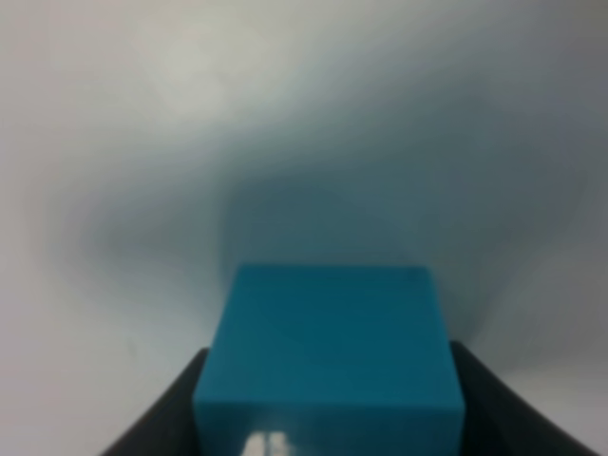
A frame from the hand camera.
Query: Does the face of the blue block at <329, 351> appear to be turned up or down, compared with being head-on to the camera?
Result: up
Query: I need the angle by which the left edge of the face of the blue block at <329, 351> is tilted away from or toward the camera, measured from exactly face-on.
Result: 0°
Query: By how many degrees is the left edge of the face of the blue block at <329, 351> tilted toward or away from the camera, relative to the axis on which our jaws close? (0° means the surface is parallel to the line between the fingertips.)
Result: 3° away
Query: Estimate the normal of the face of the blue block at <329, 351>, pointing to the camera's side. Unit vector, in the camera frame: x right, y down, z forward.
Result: x=-0.02, y=-0.85, z=-0.53
